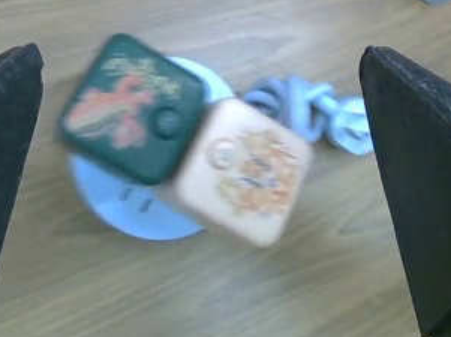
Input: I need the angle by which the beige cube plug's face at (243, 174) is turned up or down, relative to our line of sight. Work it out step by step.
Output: Normal (right, down, forward): [0.32, -0.02, -0.95]
Result: up by 1 degree
